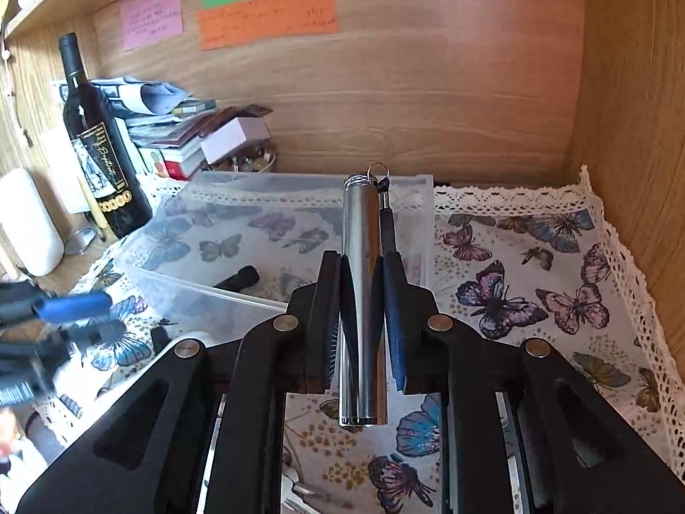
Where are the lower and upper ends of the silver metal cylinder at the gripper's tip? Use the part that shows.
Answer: (363, 425) and (359, 173)
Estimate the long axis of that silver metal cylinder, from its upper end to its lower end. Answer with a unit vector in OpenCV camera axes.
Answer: (-0.02, 0.90, -0.43)
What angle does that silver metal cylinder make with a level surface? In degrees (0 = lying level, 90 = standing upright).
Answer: 19°
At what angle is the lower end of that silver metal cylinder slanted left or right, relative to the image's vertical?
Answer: Right by 1°
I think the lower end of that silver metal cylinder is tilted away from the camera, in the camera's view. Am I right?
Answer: No
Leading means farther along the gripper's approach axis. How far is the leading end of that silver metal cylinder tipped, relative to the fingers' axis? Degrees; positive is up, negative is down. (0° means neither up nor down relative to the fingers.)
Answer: 37
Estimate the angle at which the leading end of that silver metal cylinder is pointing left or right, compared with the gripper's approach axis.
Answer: Left by 1°
